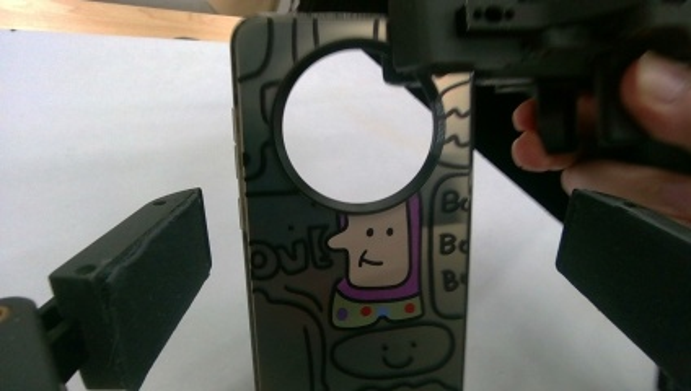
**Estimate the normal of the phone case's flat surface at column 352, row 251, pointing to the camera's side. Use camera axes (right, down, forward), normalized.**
x=0.10, y=0.13, z=-0.99

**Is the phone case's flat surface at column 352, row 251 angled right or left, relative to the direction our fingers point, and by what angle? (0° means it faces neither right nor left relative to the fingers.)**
6 deg right.

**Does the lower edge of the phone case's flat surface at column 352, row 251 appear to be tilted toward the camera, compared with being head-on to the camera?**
No.

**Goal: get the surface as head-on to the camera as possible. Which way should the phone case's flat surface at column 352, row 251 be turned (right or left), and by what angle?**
Turn it 7 deg left.

